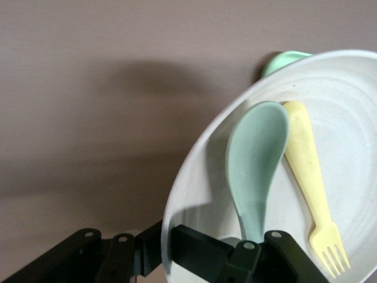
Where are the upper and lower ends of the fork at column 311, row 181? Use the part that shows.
column 290, row 101 and column 337, row 277
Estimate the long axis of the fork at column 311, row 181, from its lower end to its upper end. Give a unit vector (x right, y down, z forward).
x=-0.40, y=-0.86, z=-0.33
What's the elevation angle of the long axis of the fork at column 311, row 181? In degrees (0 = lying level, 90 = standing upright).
5 degrees
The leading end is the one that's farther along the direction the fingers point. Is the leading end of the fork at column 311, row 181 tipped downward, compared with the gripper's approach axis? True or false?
true
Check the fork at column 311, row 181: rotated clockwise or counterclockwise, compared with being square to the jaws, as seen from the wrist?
CCW
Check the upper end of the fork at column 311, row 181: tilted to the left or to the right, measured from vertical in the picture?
left
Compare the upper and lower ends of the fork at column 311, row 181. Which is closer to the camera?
upper
